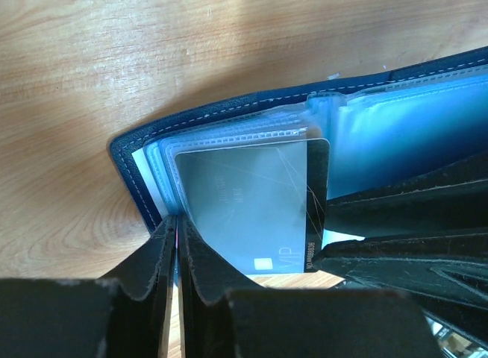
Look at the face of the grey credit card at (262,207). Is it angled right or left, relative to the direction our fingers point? left
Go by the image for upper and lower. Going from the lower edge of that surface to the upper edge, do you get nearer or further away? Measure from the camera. nearer
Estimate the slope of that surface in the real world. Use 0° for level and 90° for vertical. 35°
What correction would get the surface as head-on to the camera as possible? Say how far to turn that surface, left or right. turn it left by 4°
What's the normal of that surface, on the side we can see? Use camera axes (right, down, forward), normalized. [0.02, 0.61, -0.79]
